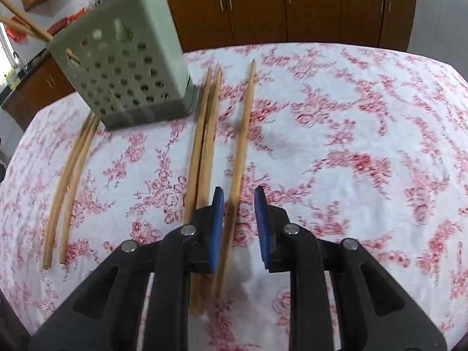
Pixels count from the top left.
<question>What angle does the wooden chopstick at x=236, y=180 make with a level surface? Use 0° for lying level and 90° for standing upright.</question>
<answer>1°.</answer>
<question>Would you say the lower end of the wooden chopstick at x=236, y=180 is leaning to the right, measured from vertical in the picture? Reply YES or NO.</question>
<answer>NO</answer>
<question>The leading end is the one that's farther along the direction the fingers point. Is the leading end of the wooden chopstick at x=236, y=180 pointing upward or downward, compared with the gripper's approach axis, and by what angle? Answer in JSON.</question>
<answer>{"direction": "up", "degrees": 39}</answer>
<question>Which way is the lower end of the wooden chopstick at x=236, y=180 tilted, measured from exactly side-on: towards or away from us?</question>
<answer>Towards.</answer>
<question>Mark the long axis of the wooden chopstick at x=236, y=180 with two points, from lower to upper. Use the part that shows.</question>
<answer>x=217, y=298 and x=254, y=60</answer>
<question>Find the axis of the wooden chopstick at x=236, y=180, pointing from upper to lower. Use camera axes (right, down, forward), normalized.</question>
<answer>[-0.15, 0.88, -0.45]</answer>
